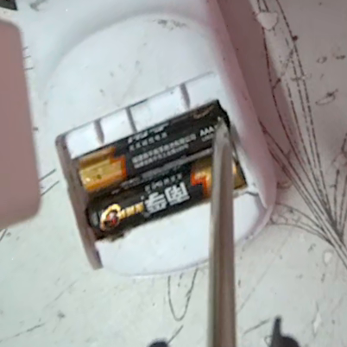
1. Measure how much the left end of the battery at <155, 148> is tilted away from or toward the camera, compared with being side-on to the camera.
19 deg away.
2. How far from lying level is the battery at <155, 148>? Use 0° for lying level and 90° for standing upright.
2 deg.
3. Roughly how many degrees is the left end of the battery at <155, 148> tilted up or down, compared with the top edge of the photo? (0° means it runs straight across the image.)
24 deg down.
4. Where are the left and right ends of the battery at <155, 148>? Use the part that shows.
<81, 182> and <226, 116>
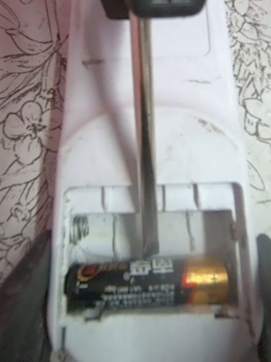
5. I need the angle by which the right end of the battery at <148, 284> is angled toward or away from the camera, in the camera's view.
4 deg away.
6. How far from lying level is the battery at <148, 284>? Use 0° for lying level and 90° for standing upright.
5 deg.
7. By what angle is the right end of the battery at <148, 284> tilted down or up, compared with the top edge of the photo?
3 deg up.
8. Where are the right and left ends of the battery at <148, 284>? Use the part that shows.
<229, 280> and <64, 289>
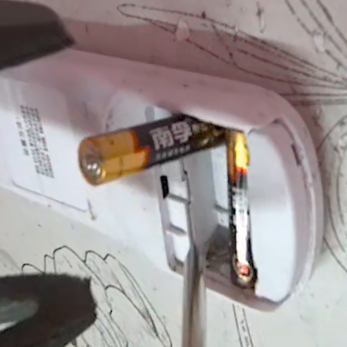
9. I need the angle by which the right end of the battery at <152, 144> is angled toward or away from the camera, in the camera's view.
34 deg away.
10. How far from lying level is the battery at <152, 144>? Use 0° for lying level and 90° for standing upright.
76 deg.
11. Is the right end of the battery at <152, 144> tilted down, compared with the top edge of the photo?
Nope.
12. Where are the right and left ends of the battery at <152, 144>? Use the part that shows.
<225, 126> and <78, 163>
